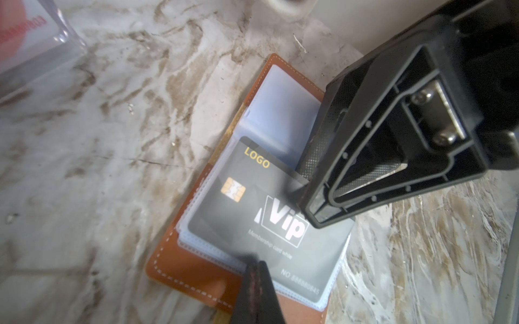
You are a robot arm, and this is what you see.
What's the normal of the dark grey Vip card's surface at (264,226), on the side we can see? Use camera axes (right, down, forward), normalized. x=0.26, y=-0.11, z=-0.96
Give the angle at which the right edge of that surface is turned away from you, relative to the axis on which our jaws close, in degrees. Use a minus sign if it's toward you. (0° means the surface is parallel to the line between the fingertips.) 14
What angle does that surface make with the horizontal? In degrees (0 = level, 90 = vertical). 12 deg
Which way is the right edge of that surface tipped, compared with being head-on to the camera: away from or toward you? away
